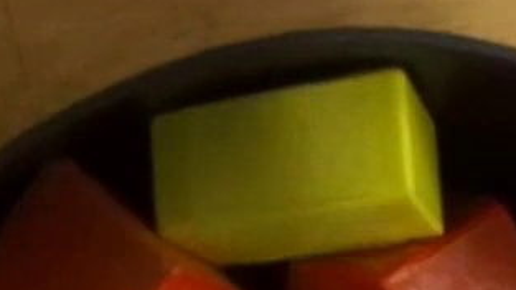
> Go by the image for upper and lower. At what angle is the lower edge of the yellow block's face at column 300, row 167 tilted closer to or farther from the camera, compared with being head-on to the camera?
Closer by 7°.
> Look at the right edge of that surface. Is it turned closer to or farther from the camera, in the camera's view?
Closer.
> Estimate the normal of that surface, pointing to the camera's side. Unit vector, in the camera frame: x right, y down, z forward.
x=-0.20, y=-0.14, z=-0.97
